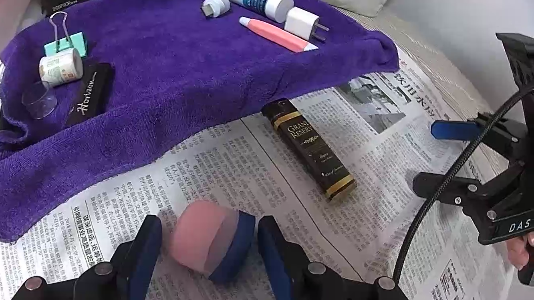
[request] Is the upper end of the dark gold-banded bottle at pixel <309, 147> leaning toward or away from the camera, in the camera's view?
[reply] Away from the camera.
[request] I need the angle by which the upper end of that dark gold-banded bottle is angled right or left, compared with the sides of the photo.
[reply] 38 degrees left.
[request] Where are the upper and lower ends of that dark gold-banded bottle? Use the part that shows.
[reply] <270, 100> and <345, 195>
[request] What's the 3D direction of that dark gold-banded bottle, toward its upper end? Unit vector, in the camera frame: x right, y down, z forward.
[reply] x=-0.54, y=-0.74, z=0.40
